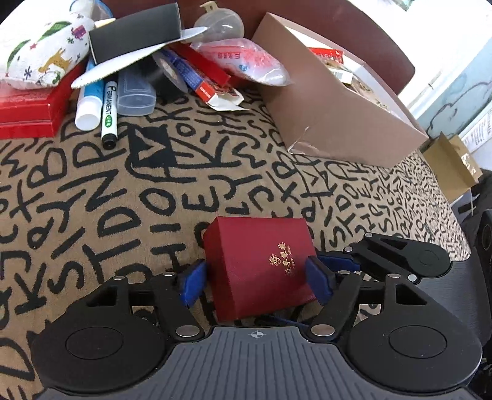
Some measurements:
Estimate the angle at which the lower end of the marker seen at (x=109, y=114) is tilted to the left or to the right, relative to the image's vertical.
Left by 1°.
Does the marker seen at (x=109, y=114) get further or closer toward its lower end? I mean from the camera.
Closer.
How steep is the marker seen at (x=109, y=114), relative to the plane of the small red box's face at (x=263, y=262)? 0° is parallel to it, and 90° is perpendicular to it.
0°.
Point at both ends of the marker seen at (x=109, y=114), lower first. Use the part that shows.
(x=109, y=149) and (x=111, y=80)
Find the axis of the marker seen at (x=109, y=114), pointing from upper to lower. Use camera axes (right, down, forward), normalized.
(0.35, 0.88, -0.32)
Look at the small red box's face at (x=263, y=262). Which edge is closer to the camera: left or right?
Left.
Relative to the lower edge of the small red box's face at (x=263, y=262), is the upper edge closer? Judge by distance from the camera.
No.
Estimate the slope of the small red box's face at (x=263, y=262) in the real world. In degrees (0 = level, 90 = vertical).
4°.
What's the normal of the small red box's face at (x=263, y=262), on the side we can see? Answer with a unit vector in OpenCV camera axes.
(0.44, -0.47, -0.77)
